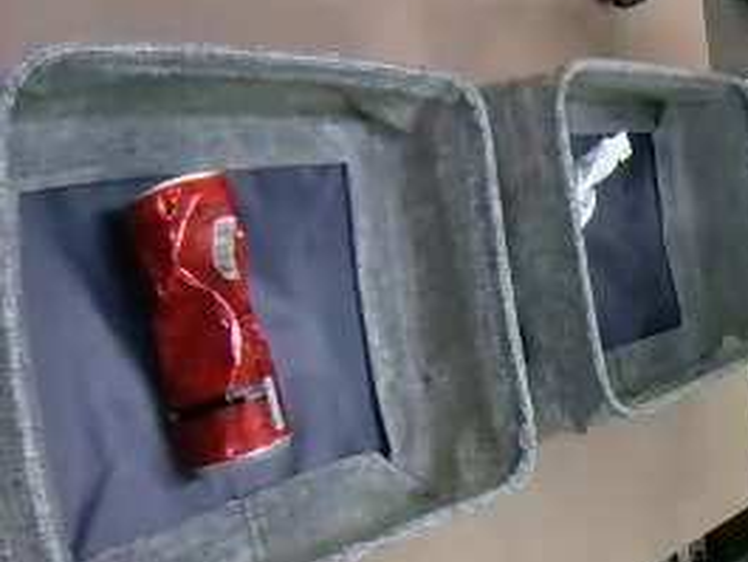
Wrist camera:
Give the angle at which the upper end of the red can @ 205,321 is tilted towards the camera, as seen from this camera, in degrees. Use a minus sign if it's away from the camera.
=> -2
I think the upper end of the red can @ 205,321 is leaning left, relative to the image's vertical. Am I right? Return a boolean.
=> True
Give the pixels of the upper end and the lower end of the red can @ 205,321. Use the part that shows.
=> 180,177 and 237,463
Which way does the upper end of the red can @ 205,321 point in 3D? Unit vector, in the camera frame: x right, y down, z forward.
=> [-0.22, -0.98, 0.02]
